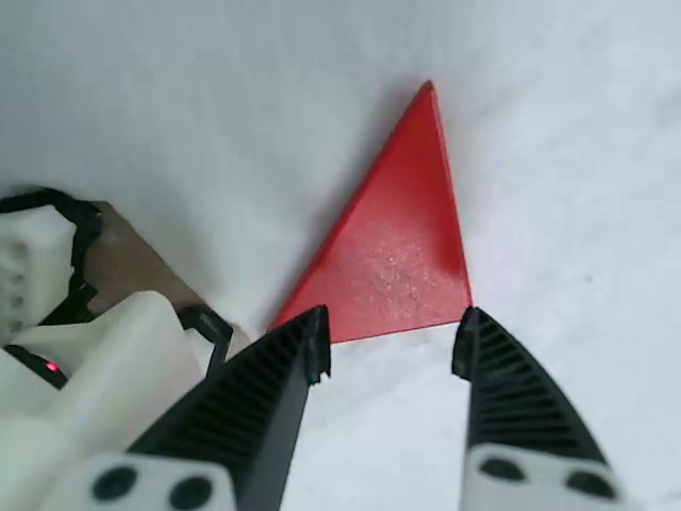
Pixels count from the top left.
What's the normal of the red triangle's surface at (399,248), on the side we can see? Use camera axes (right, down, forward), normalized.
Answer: x=-0.07, y=0.42, z=-0.91
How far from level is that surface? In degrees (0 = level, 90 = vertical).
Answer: 1°
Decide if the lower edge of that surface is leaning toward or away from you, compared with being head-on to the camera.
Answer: Away
